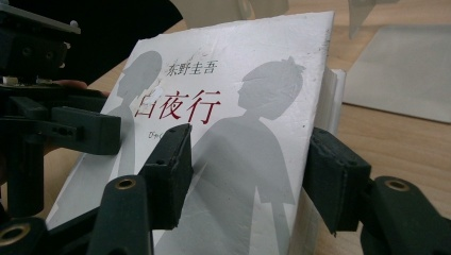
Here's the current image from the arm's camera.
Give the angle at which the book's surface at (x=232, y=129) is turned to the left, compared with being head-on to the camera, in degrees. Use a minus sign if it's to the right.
27
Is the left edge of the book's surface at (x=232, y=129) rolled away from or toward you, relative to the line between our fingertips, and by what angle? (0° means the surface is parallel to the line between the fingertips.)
27 degrees away
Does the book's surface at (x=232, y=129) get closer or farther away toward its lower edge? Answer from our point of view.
Closer
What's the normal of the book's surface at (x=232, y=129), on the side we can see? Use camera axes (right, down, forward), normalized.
(-0.44, -0.41, -0.80)
